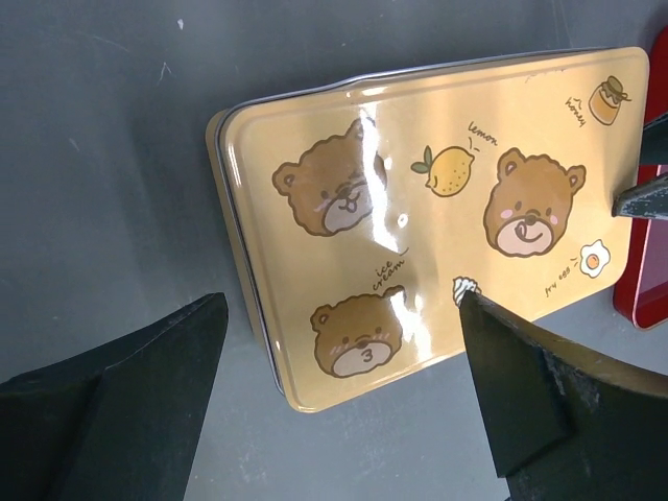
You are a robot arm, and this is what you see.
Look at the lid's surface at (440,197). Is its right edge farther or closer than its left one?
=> Farther.
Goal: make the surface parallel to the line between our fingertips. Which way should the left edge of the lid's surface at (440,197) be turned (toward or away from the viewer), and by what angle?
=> Turn it away from the viewer by 24°.
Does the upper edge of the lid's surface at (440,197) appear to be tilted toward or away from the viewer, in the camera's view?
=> Toward the viewer.
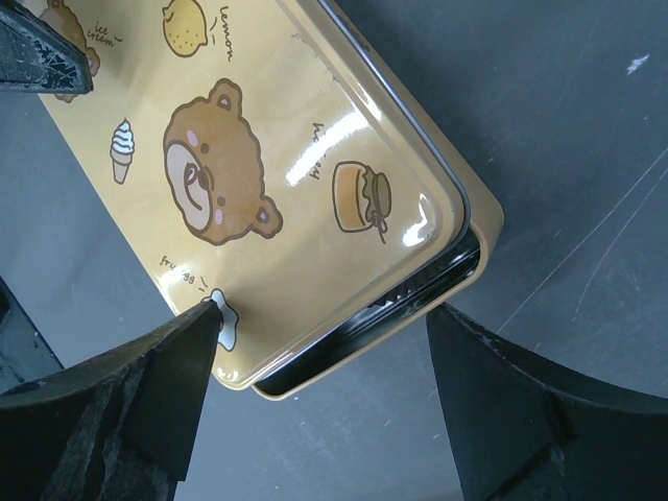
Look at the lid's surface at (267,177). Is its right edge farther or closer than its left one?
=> Closer.
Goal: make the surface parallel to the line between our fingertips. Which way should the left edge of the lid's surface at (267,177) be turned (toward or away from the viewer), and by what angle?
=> Turn it toward the viewer by 26°.
